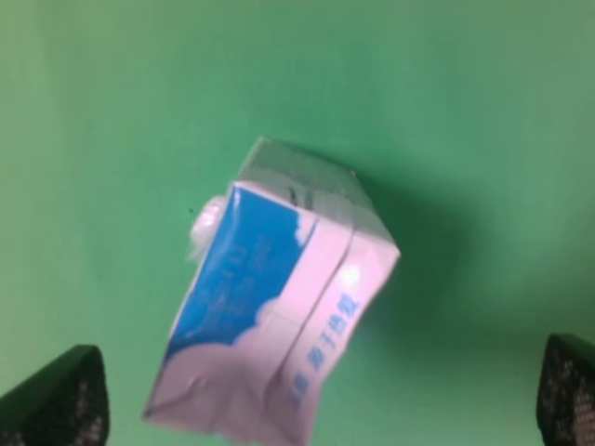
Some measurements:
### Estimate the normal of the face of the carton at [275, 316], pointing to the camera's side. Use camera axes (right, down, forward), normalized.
x=-0.02, y=0.28, z=-0.96

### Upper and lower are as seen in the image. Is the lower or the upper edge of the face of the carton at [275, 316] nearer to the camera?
upper

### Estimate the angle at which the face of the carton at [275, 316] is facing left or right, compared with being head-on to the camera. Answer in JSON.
{"direction": "left", "degrees": 4}

